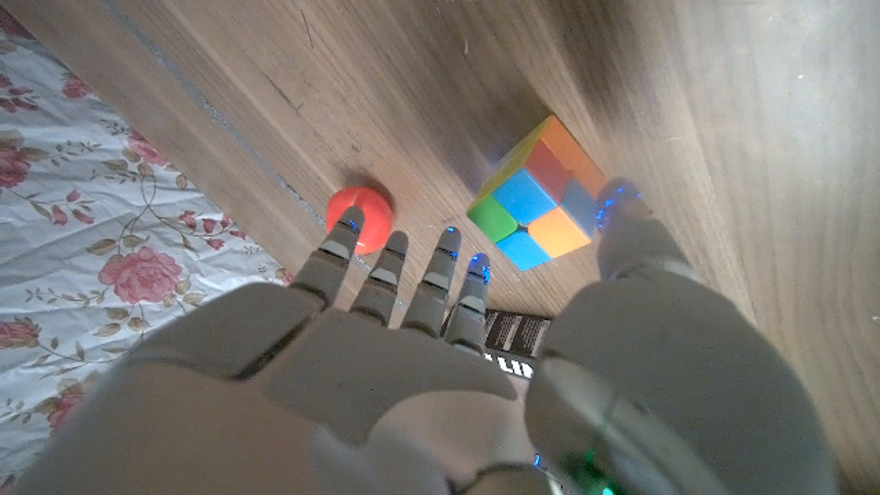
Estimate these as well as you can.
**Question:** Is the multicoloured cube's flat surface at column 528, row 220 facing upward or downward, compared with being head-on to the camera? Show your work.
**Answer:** Normal (right, down, forward): [-0.46, 0.66, -0.59]
Result: downward

